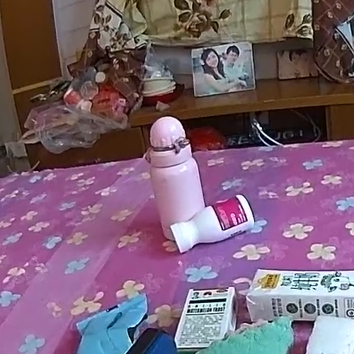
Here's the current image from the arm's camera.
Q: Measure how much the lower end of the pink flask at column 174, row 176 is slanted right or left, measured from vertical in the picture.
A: 12 deg right
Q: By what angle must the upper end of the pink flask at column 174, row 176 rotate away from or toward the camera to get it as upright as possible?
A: turn it 7 deg toward the camera
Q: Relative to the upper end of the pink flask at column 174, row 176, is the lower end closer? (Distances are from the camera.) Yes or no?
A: no
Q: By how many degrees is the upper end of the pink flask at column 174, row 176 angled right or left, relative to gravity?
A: 0 deg
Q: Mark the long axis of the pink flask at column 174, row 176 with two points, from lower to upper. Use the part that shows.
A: column 188, row 235 and column 162, row 116
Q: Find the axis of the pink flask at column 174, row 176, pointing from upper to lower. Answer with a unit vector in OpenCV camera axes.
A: x=0.22, y=0.95, z=0.22
